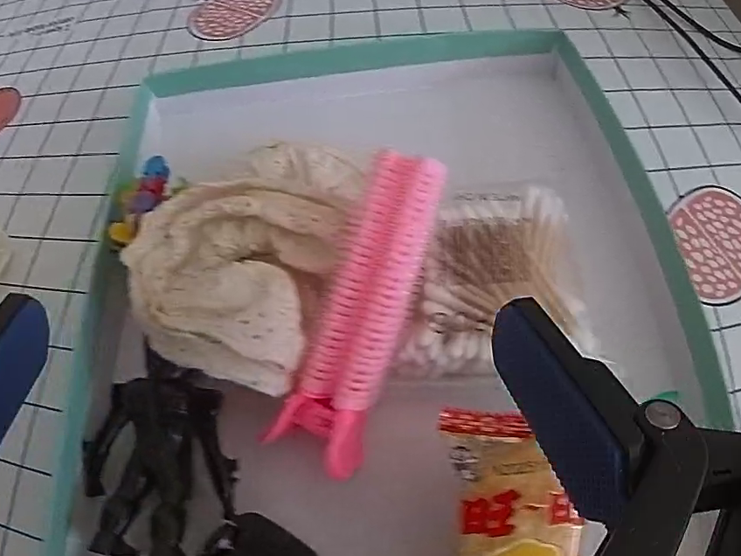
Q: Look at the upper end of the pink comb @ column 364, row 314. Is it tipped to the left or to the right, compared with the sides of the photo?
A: To the right.
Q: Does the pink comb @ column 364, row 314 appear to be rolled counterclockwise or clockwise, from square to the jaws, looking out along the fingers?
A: Clockwise.
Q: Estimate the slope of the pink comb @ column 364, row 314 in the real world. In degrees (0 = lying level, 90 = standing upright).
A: 28 deg.
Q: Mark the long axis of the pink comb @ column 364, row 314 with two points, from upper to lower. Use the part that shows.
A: column 412, row 154 and column 307, row 469
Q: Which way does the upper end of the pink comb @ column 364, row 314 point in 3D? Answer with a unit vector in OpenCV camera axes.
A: [0.29, -0.96, -0.03]
